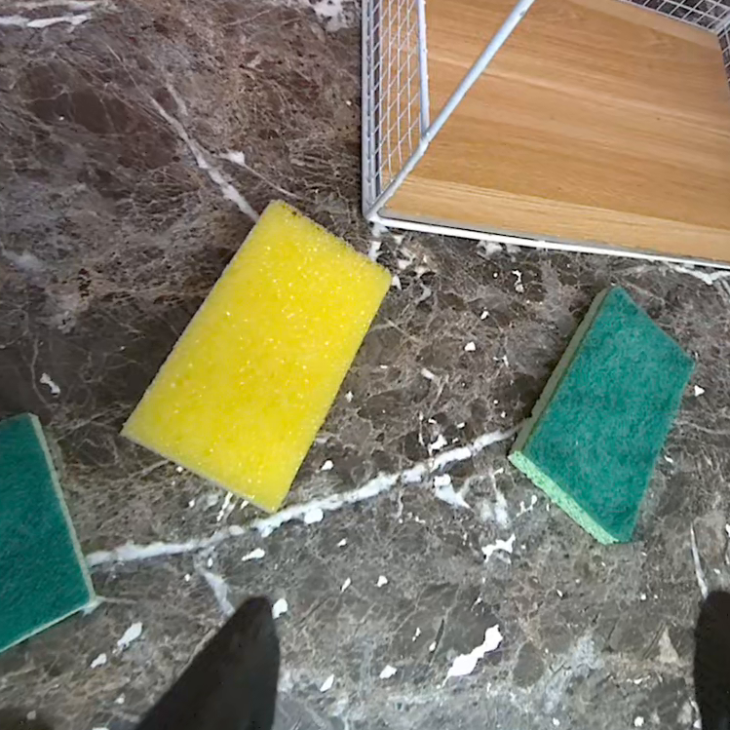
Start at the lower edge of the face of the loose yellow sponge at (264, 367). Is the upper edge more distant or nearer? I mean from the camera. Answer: more distant
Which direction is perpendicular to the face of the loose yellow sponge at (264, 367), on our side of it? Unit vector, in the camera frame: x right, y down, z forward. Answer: (0.33, -0.20, -0.92)
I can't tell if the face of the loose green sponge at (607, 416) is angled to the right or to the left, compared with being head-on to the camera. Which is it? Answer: right
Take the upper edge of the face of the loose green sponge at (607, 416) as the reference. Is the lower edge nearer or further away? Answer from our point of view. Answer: nearer
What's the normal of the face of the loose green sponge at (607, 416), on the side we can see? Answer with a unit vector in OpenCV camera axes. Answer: (0.28, -0.22, -0.93)
